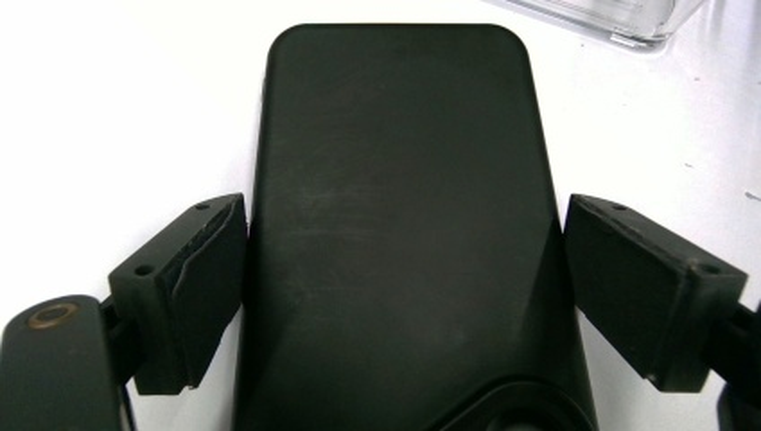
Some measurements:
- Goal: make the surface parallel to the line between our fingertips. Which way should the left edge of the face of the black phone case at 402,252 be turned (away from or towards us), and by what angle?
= Turn it 2° away from us
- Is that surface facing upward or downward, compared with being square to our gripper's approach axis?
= Up
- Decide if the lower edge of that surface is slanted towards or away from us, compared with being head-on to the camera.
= Towards
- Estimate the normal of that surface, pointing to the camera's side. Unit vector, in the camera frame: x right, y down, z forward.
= (0.03, -0.29, -0.96)
